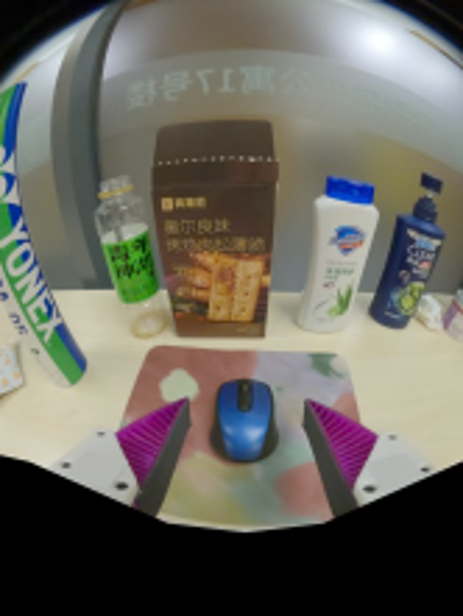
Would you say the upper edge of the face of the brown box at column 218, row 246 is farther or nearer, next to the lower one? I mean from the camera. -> nearer
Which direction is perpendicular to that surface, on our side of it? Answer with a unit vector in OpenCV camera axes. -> x=-0.04, y=0.63, z=-0.78
